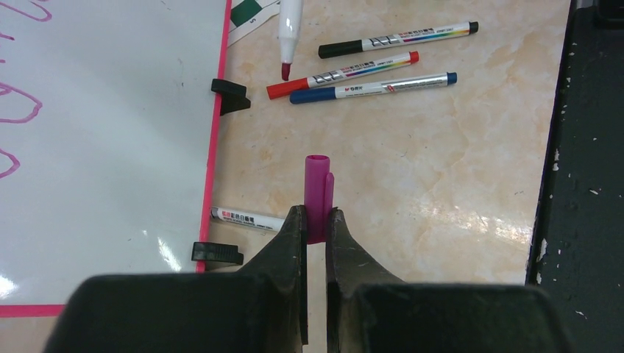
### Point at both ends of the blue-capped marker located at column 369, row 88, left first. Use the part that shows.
column 289, row 99 and column 456, row 78

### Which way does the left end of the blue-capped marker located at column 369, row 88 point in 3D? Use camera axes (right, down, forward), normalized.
x=-0.97, y=0.06, z=0.25

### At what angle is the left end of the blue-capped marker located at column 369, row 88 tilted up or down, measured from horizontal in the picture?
7° down

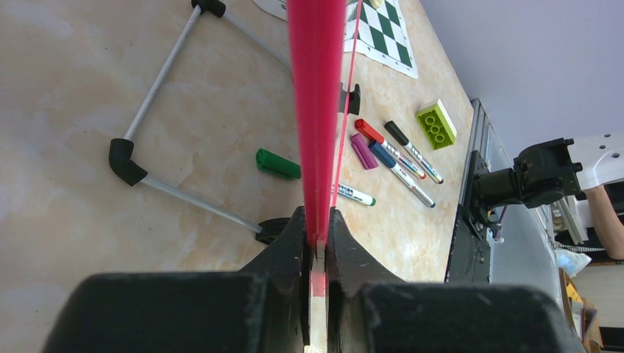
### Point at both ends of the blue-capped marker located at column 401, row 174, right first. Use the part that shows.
column 434, row 207 and column 370, row 143

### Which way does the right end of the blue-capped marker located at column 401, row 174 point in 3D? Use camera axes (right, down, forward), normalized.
x=0.68, y=0.52, z=0.52

